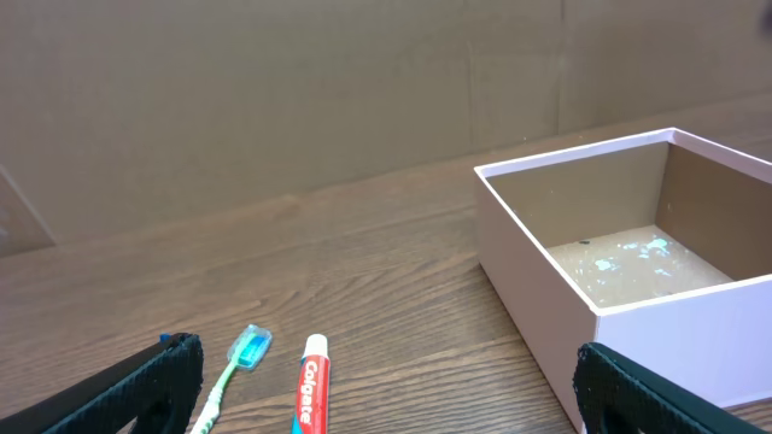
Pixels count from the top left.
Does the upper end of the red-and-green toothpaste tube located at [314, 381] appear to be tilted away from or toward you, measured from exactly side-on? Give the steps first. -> Ends: upper [318, 334]; lower [308, 433]
Axis, lower to upper (right, down, forward): x=-0.05, y=-0.58, z=0.81
Result: Away from me.
